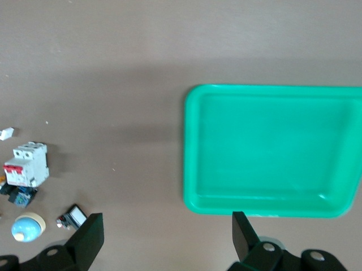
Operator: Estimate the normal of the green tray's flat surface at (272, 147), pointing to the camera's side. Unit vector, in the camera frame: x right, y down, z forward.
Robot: x=-0.06, y=0.34, z=-0.94
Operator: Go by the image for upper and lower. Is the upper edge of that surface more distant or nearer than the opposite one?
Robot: nearer
